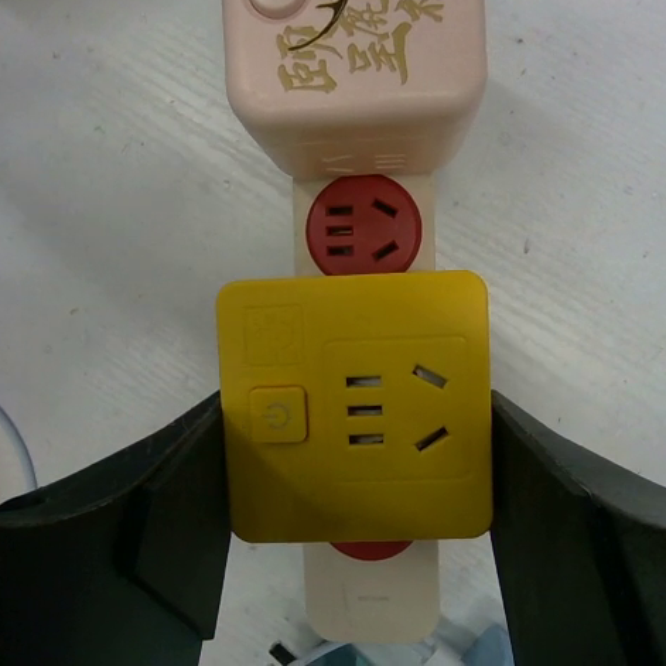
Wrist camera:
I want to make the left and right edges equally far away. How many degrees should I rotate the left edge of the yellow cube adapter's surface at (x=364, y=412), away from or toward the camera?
Turn it toward the camera by 1°

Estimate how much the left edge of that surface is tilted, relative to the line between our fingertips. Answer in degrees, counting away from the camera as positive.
0

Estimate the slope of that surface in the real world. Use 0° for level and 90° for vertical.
4°

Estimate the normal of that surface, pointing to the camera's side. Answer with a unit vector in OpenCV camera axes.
x=-0.06, y=0.04, z=-1.00

